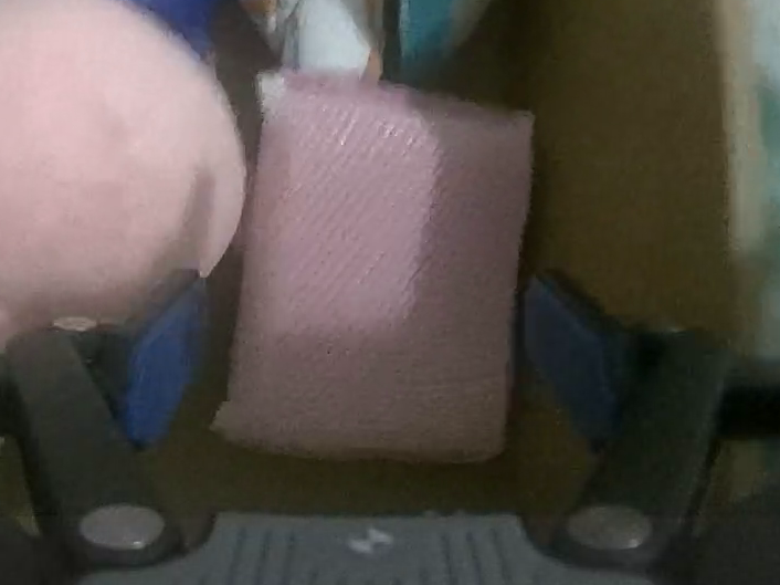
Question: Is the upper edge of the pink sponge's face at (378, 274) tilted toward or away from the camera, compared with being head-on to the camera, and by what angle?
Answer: 3 degrees toward the camera.

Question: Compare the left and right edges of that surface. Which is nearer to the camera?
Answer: The left edge.

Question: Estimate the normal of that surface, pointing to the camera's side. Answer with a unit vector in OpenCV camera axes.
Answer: x=0.24, y=0.07, z=-0.97

